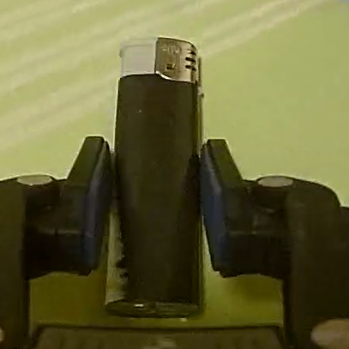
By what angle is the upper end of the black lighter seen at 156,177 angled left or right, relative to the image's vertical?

Left by 1°.

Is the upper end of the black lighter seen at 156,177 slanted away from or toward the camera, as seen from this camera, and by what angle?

Away from the camera by 31°.

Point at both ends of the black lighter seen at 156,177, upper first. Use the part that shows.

154,38 and 158,316

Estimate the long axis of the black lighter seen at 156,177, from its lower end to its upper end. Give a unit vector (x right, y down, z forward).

[-0.03, -0.87, 0.49]

